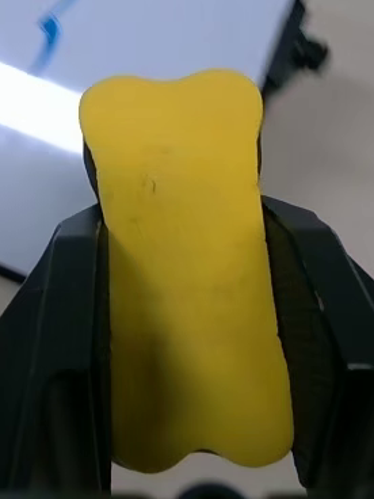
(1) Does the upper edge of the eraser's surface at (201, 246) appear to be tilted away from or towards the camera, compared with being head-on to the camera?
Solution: Away.
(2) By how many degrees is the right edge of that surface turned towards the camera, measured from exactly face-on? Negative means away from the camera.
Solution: -6
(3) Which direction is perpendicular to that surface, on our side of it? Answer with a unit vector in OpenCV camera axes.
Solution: (0.08, -0.27, -0.96)
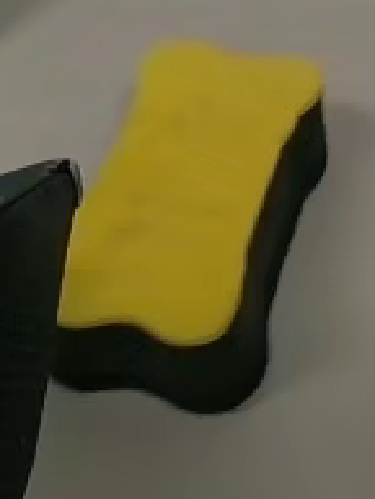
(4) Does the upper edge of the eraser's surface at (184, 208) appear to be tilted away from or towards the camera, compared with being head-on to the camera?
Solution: Away.
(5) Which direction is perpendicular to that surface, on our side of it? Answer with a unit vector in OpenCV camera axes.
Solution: (-0.06, -0.64, -0.77)
